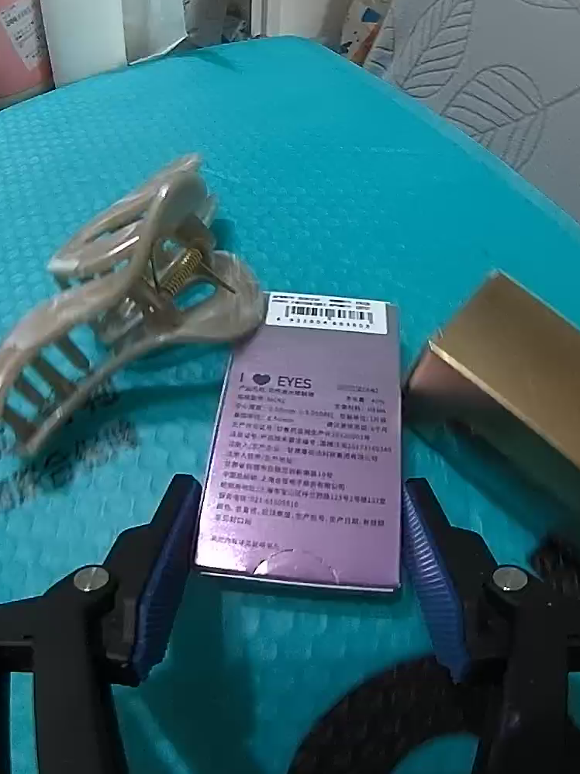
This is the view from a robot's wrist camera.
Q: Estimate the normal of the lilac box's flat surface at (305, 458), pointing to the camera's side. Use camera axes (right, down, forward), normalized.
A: x=0.02, y=-0.51, z=-0.86
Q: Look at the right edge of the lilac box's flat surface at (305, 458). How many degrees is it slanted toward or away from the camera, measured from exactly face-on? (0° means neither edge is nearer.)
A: away by 3°
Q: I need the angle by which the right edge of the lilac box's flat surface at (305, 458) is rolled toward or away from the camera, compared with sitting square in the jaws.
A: away by 1°
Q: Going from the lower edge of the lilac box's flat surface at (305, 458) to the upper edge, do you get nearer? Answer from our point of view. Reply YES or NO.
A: NO
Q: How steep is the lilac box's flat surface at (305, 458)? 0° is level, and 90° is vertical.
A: 2°
